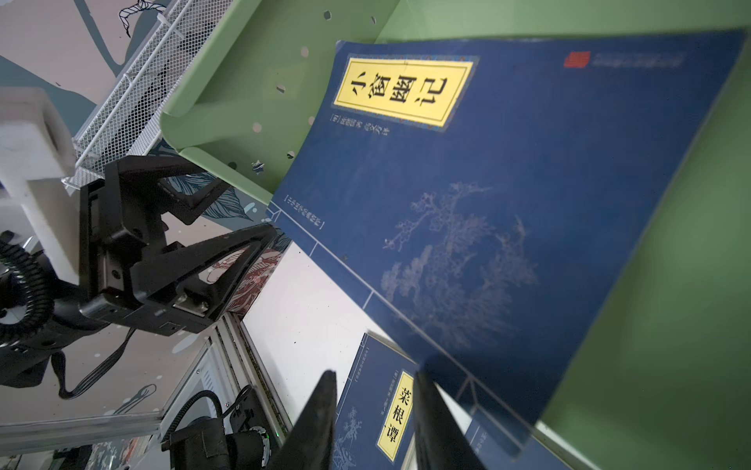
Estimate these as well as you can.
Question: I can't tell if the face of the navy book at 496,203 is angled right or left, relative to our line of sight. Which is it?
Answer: Left.

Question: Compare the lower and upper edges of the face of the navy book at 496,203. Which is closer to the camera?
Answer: Lower.

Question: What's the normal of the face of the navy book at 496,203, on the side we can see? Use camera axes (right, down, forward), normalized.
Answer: x=-0.59, y=-0.27, z=-0.77

